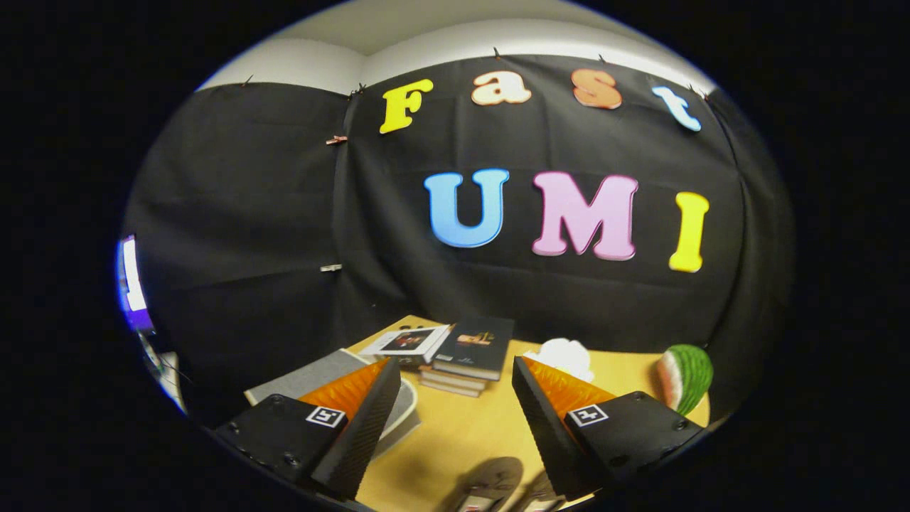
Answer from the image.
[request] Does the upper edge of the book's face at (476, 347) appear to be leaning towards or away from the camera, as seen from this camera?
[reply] away from the camera
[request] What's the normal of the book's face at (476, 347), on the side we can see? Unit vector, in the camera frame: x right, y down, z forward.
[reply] x=0.01, y=-0.98, z=-0.21
